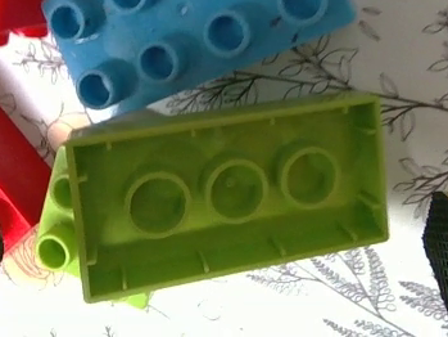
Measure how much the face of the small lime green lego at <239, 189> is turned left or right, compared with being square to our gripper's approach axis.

right by 9°

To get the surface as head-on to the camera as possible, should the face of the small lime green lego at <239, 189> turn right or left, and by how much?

turn it left by 13°

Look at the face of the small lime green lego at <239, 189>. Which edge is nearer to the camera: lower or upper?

the upper edge

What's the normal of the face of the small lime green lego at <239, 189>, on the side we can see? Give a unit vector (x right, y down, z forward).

(0.19, 0.32, -0.93)

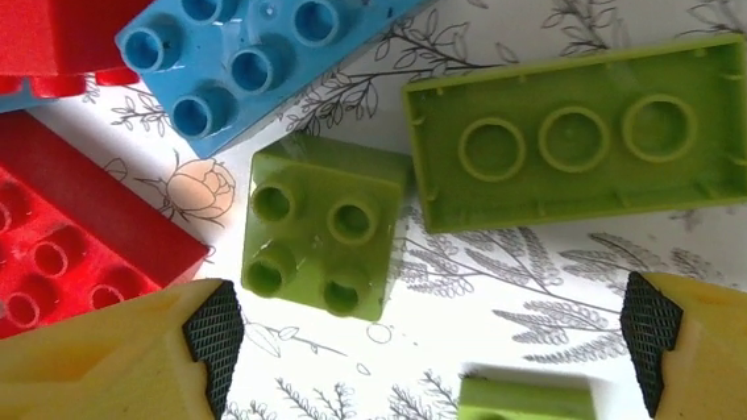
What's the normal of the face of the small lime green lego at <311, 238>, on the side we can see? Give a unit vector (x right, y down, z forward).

(-0.22, 0.32, -0.92)

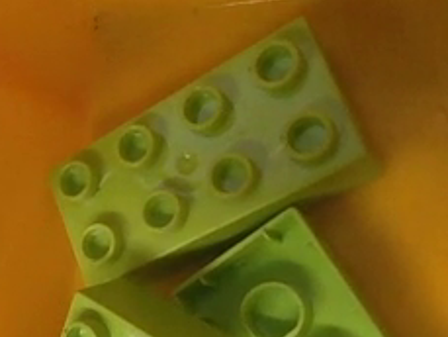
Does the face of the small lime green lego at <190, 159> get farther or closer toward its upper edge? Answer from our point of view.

farther

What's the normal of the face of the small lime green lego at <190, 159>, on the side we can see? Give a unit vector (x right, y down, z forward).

(-0.31, -0.23, -0.92)

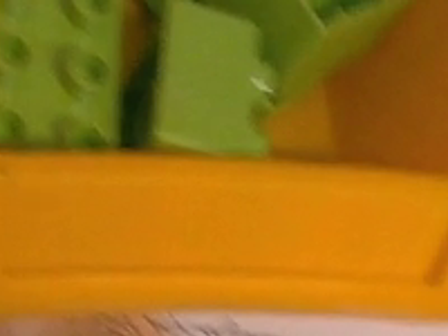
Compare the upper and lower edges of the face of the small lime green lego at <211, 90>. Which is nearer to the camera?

the lower edge

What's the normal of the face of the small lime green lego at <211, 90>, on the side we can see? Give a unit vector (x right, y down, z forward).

(0.42, -0.52, -0.74)

